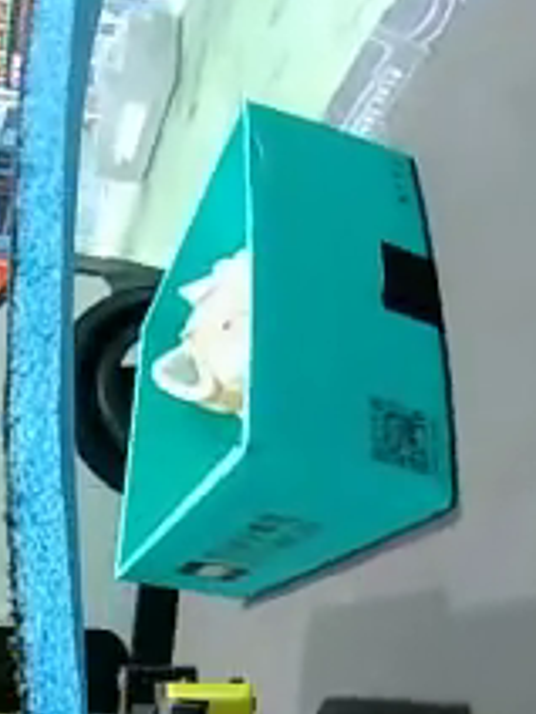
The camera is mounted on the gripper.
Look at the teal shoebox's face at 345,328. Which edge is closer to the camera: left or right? left
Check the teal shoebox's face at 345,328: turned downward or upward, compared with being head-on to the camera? up
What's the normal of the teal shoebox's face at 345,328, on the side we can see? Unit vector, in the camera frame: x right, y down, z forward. x=0.39, y=-0.46, z=-0.80
